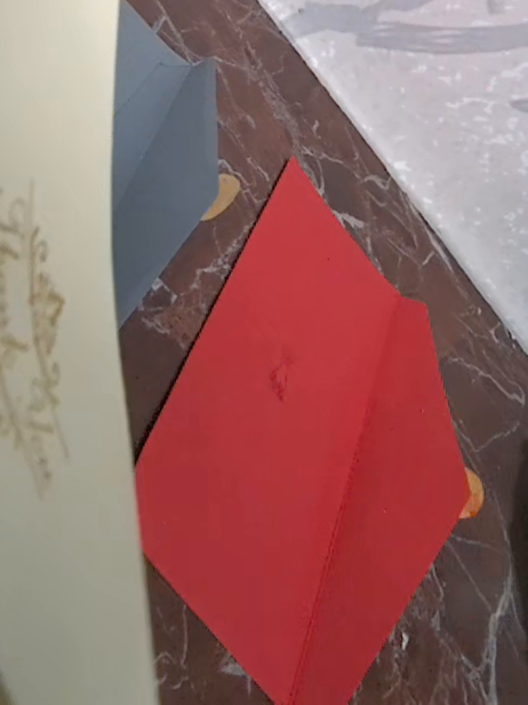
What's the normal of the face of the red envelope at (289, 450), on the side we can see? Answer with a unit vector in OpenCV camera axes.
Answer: x=0.72, y=-0.22, z=-0.66
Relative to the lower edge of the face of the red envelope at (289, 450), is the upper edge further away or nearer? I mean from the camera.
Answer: further away
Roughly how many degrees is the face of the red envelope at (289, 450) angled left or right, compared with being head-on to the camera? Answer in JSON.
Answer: {"direction": "right", "degrees": 48}
